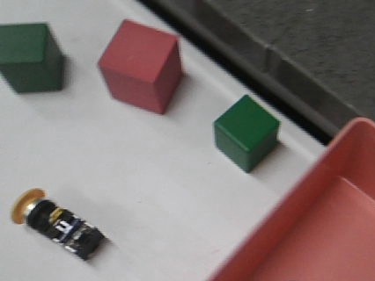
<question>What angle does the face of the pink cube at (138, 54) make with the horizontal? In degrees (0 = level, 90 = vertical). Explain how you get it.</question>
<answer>Normal (right, down, forward): (-0.11, -0.44, -0.89)
Up: (-0.10, -0.47, -0.88)
Result: 2 deg</answer>
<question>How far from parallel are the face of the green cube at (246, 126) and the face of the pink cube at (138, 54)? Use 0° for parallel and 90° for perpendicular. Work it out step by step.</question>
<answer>Normal (right, down, forward): (-0.11, -0.44, -0.89)
Other normal: (-0.11, -0.44, -0.89)
Result: 1 deg</answer>
